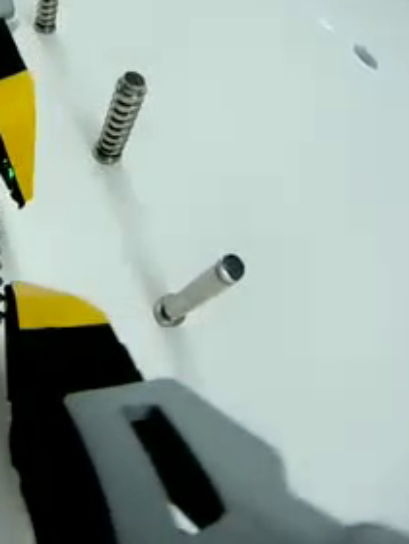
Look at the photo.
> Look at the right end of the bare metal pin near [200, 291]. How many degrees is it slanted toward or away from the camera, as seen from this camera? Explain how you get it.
Ends: right [241, 260]; left [156, 319]
Axis, left to right (right, down, forward): x=0.47, y=-0.35, z=-0.81
Result: toward by 57 degrees
